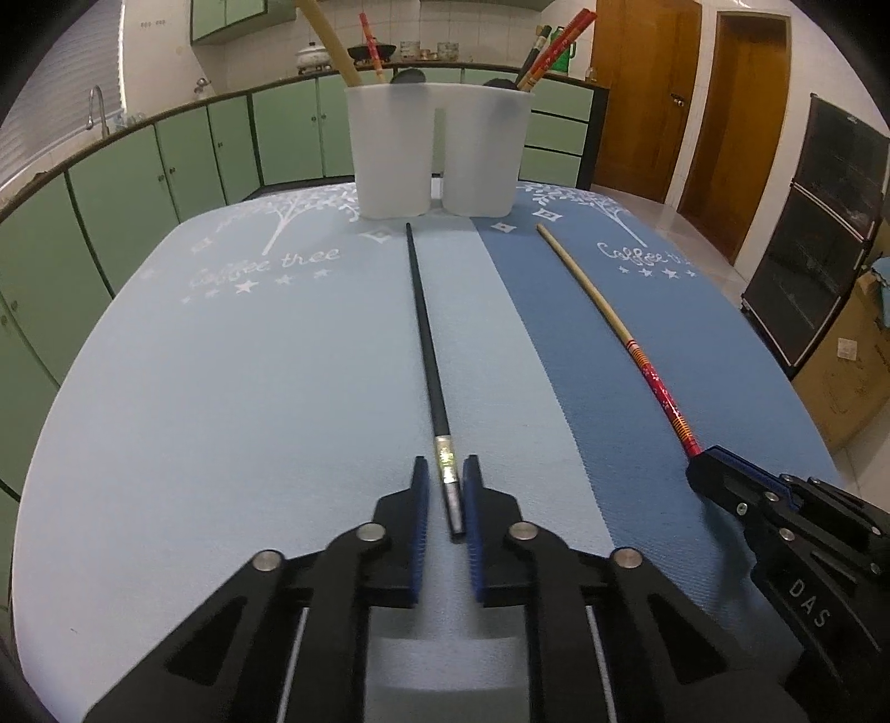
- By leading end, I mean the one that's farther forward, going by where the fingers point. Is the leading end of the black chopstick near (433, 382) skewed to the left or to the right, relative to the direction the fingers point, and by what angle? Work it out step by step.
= Ends: upper (407, 224); lower (460, 540)
Axis, lower to upper (right, down, forward): (-0.15, -0.73, 0.67)
Fingers: (-0.01, -0.22, 0.98)
Result: 10° left
